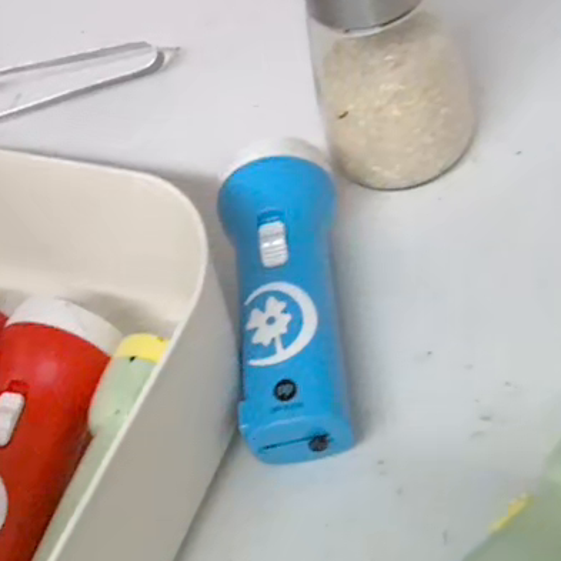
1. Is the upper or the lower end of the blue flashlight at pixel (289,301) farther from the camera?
the upper end
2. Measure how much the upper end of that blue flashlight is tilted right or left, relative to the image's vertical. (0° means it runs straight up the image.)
4° left
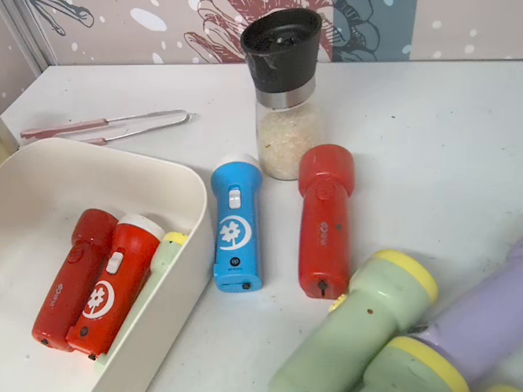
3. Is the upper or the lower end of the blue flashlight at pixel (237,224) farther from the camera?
the upper end
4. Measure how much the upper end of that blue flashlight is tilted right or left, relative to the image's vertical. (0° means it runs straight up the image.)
0°
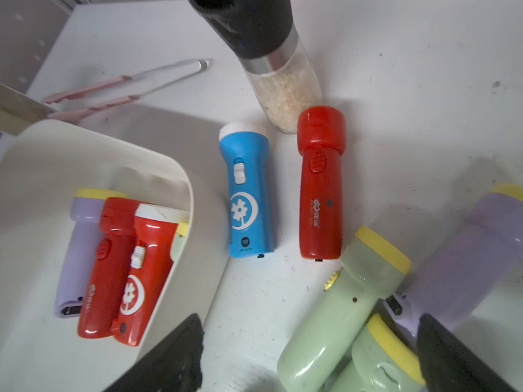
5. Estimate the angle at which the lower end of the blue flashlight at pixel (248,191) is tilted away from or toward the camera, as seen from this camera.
14° toward the camera
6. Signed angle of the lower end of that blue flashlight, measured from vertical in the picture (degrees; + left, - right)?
-5
